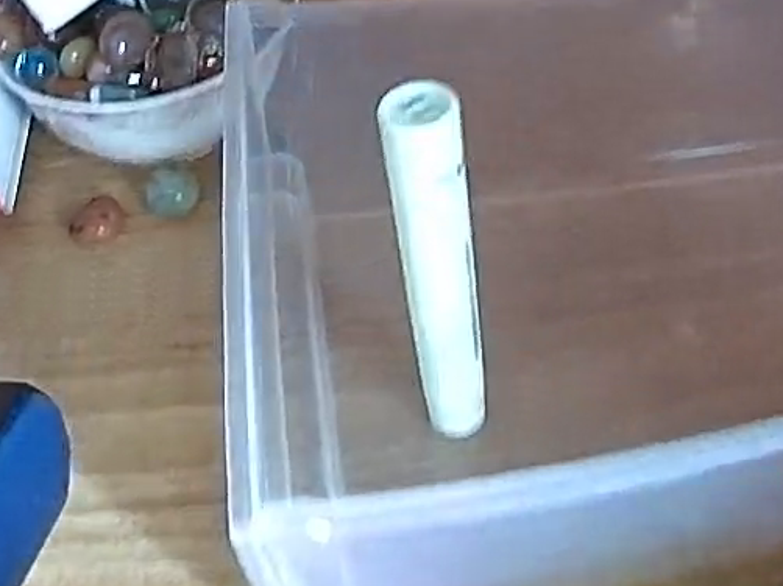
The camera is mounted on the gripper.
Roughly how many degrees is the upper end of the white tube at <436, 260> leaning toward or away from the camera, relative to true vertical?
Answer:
away by 2°
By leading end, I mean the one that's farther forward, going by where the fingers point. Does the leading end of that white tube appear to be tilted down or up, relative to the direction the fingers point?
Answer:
down
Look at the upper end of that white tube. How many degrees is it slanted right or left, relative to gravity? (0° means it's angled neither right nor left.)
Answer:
left by 5°
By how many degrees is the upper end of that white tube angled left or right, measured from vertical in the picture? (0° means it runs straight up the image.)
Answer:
left by 8°
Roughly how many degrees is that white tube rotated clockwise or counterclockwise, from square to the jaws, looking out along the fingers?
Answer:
counterclockwise by 5°
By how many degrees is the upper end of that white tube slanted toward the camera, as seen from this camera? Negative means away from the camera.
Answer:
49
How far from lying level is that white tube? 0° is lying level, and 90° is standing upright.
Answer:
84°
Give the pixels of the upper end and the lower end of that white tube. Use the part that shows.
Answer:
<412, 81> and <461, 437>
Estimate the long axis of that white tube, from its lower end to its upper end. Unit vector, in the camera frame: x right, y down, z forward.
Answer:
(-0.12, -0.65, -0.75)
